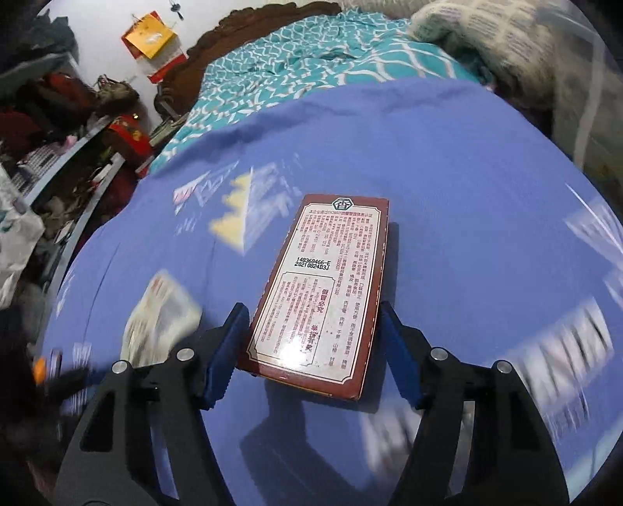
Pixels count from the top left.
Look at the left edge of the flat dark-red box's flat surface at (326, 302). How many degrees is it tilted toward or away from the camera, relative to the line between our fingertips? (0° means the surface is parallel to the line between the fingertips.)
12 deg away from the camera.
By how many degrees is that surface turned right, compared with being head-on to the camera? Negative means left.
-10
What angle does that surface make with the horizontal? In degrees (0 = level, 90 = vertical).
8 deg.
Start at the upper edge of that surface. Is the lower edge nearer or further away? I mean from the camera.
Nearer.
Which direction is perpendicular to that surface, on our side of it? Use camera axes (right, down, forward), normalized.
[-0.21, -0.60, -0.77]
